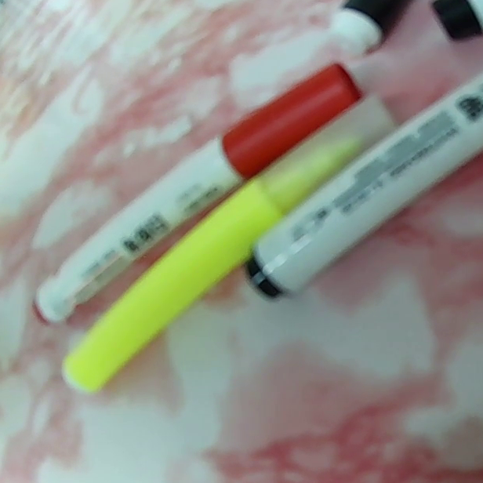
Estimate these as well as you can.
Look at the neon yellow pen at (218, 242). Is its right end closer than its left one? Yes
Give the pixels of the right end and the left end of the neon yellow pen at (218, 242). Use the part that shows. (387, 110) and (72, 388)
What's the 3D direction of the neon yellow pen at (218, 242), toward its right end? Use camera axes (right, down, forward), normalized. (0.72, -0.58, -0.38)
